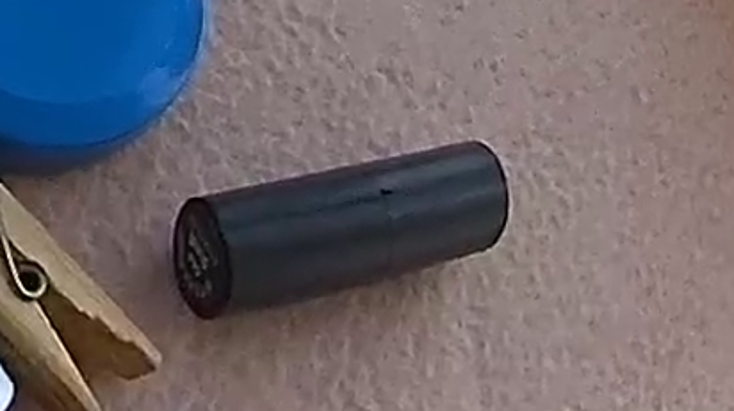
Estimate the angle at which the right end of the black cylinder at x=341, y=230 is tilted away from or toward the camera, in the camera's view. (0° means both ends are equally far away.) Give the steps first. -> Ends: right x=506, y=187; left x=173, y=266
Axis, left to right (right, down, forward): (0.79, -0.15, 0.59)
Result: away from the camera by 36 degrees
